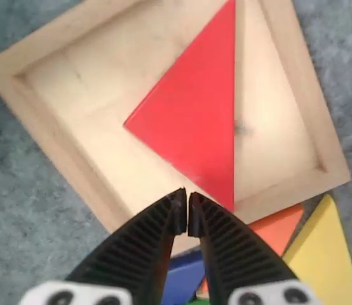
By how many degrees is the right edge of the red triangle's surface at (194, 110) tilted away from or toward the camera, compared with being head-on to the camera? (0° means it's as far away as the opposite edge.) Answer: 3 deg toward.
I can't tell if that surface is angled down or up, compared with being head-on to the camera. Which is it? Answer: Down.
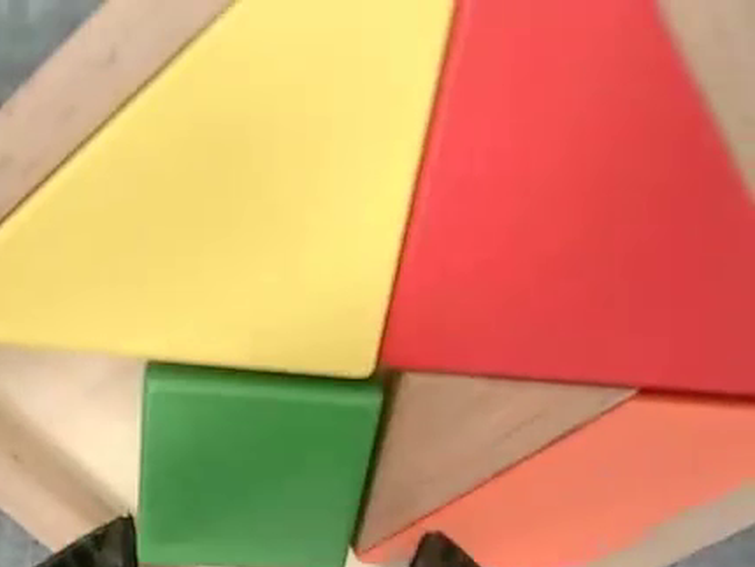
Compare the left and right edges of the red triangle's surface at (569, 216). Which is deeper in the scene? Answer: Right.
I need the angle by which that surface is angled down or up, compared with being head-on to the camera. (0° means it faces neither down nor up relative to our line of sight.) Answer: 20 deg down.
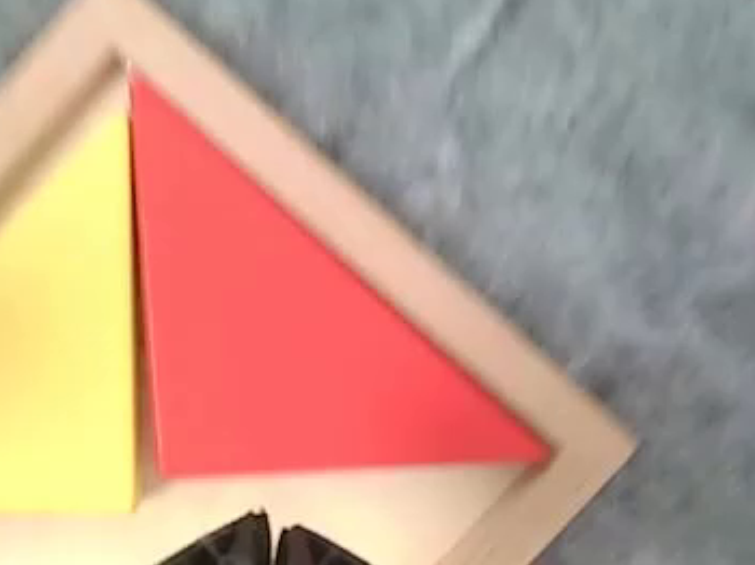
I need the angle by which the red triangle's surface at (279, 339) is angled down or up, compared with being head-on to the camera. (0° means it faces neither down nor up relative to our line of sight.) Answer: 7 deg down.
